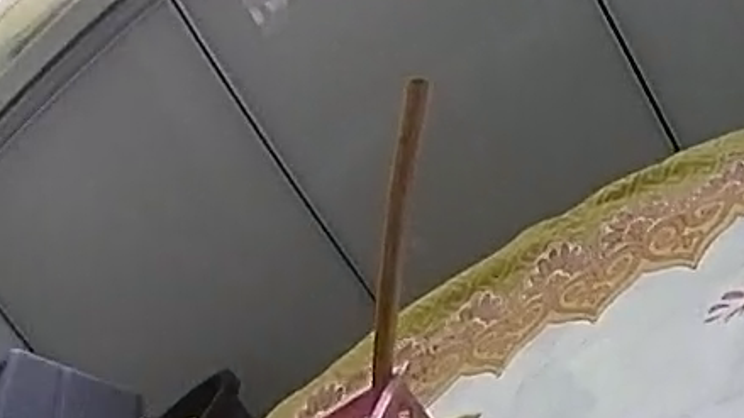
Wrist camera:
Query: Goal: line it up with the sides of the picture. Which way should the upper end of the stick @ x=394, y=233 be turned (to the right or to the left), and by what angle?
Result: Turn it 7° left
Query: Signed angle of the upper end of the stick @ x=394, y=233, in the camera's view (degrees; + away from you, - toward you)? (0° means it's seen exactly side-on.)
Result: 5
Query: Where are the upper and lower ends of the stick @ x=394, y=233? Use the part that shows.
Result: x=419, y=76 and x=378, y=391
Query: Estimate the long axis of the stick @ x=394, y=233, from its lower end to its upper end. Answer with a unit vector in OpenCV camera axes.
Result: [0.08, -0.99, 0.11]
